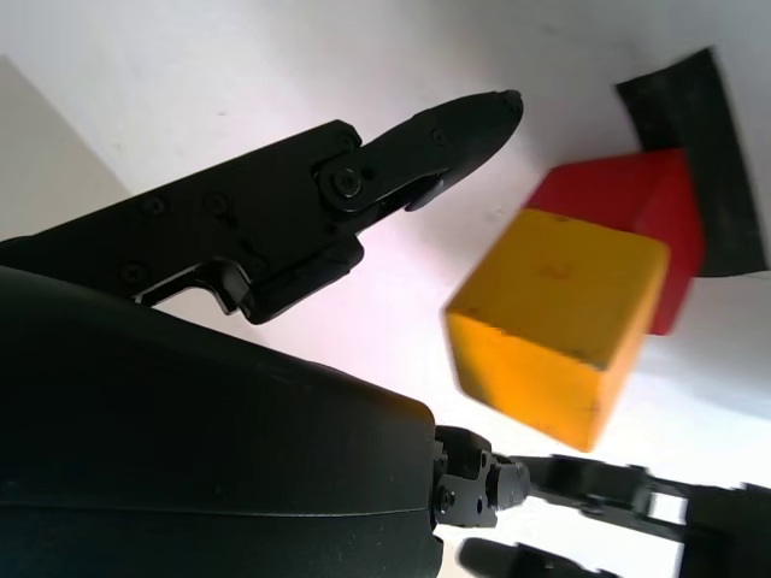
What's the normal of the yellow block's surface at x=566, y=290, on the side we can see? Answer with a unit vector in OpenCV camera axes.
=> (-0.31, -0.66, -0.69)
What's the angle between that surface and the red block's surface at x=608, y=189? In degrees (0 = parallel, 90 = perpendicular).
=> 20 deg
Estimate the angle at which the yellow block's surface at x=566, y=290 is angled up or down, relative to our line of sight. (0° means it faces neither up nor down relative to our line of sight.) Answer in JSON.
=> {"direction": "up", "degrees": 41}
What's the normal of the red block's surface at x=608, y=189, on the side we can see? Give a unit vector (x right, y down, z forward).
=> (-0.51, -0.75, -0.42)
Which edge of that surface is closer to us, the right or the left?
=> Right
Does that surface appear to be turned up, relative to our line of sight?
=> Yes
